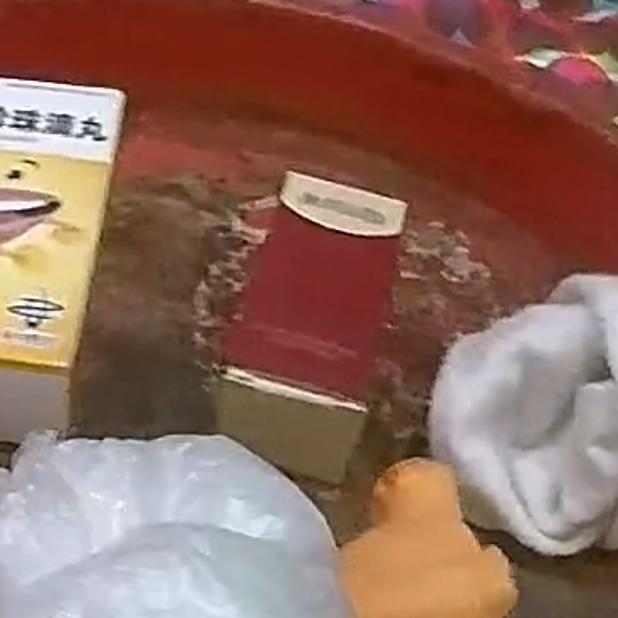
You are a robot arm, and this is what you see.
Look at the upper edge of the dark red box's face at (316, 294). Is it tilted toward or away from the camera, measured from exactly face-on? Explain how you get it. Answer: Normal (right, down, forward): x=0.17, y=-0.66, z=-0.73
Result: Away.
